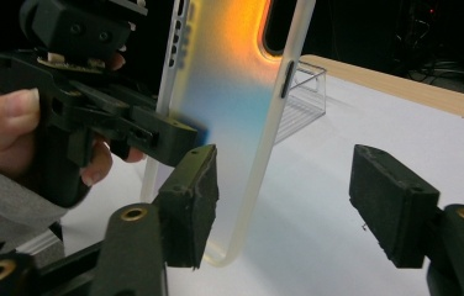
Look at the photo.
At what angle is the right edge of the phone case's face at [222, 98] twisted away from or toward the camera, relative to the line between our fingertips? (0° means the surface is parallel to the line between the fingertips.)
toward by 31 deg
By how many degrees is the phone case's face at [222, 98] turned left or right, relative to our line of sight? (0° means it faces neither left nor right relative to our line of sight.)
left by 39 deg
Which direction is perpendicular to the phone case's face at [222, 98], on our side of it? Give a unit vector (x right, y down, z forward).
(-0.60, 0.10, -0.79)
